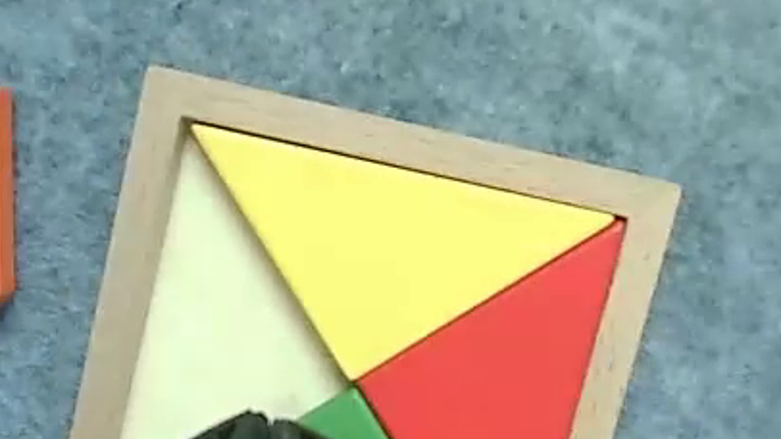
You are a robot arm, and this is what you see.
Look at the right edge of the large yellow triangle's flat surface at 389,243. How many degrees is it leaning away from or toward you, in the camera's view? 1° toward me
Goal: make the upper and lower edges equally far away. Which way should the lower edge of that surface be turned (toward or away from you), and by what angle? turn it 2° toward me
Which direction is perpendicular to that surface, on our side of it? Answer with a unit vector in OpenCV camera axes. [-0.02, 0.00, -1.00]
